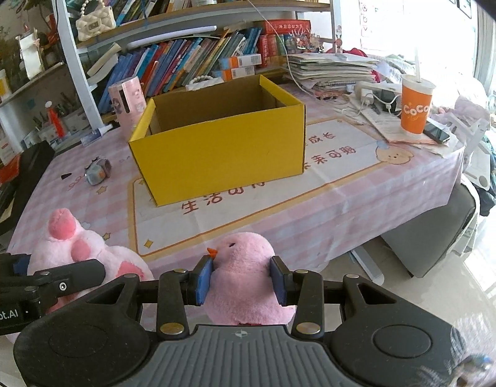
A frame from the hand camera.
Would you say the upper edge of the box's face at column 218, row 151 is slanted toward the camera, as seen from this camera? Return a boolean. True
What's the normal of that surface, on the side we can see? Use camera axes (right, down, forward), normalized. (0.23, 0.64, -0.73)
